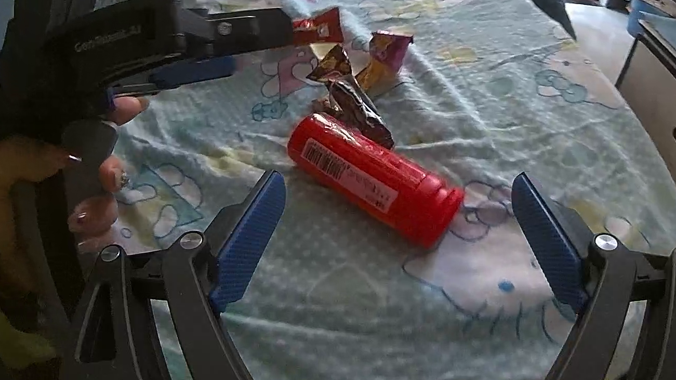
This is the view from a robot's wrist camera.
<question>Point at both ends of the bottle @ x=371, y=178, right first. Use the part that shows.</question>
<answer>x=451, y=225 and x=294, y=127</answer>
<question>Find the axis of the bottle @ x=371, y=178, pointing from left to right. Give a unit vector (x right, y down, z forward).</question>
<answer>(0.74, 0.52, -0.42)</answer>
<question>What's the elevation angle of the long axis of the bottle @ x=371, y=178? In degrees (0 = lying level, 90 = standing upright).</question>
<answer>2°</answer>
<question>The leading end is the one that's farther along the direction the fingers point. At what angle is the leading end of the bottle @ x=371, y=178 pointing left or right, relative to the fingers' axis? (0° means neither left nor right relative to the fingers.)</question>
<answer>59° left</answer>
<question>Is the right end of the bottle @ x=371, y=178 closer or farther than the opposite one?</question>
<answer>Closer</answer>
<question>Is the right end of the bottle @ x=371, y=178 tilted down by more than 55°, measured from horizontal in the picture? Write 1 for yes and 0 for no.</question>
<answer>0</answer>
